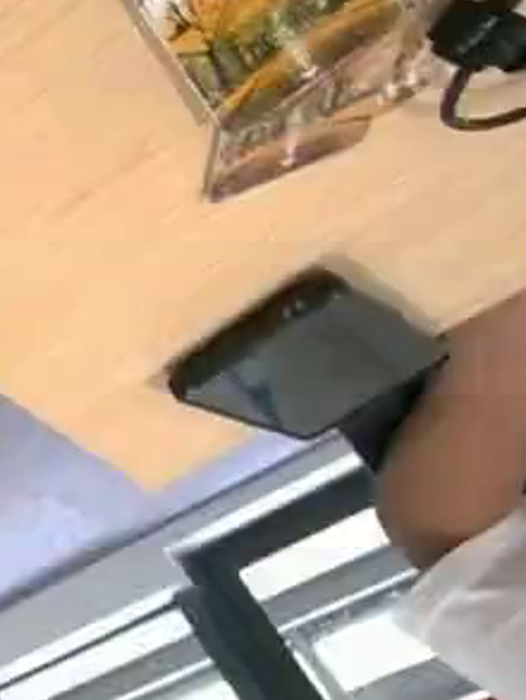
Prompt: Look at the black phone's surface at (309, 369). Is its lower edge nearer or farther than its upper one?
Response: farther

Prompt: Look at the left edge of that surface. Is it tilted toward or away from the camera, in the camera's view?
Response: toward

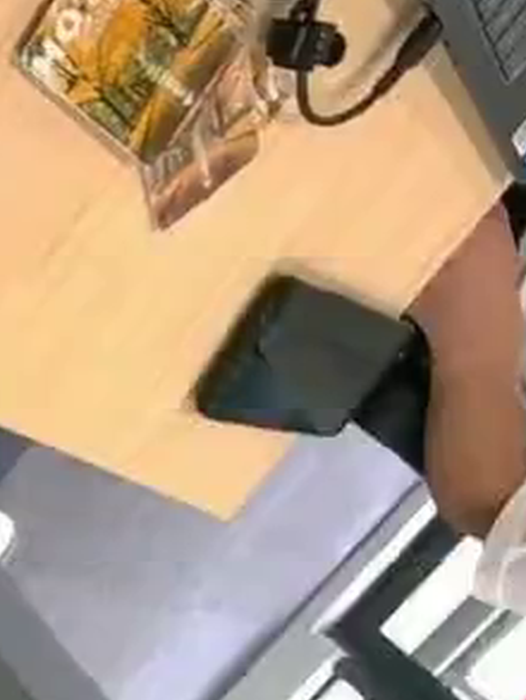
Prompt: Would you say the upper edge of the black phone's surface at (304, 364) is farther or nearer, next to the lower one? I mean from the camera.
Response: nearer

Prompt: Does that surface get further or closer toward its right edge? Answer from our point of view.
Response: further

